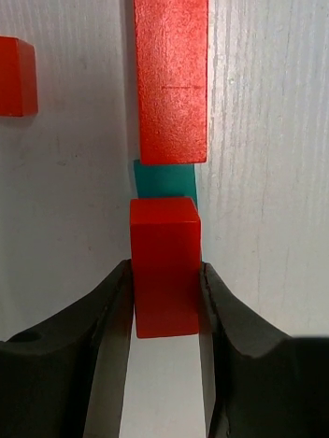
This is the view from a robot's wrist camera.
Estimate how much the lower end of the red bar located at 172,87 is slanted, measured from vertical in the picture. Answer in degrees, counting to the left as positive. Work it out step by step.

Ends: lower 172,163; upper 172,0
Result: 0

